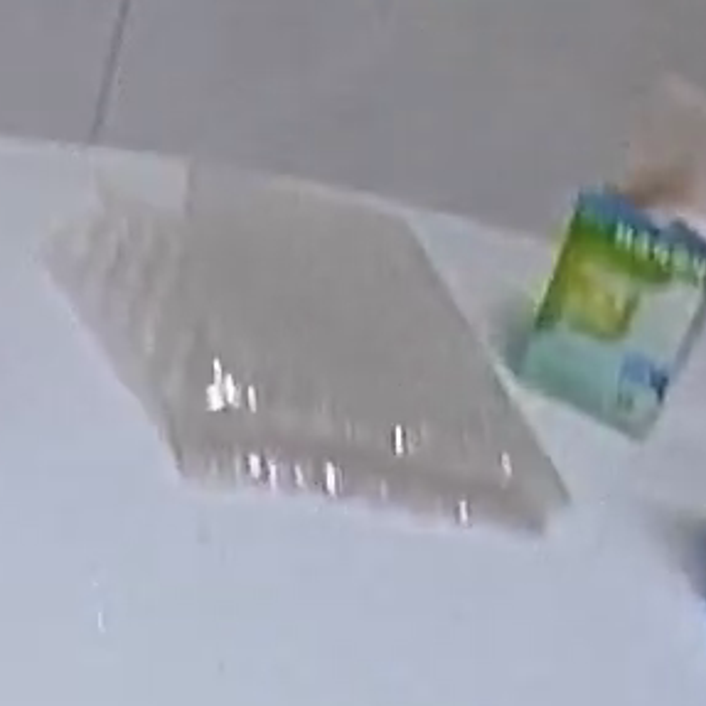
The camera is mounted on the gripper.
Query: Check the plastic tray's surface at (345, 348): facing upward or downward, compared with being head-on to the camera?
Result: Up
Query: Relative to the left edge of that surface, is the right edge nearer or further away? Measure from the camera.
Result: Further away
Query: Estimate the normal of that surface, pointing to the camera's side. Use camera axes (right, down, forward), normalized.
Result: x=0.35, y=-0.85, z=-0.40
